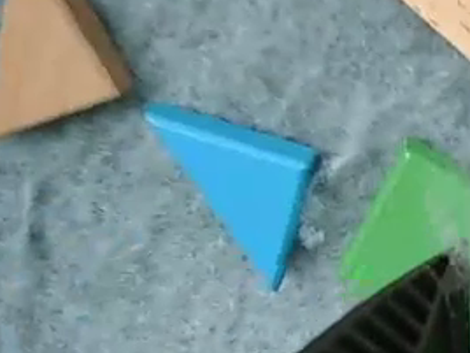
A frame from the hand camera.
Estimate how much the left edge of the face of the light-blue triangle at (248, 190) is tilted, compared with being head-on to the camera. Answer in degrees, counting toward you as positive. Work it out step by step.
Normal (right, down, forward): [-0.32, 0.47, -0.82]
Result: -20
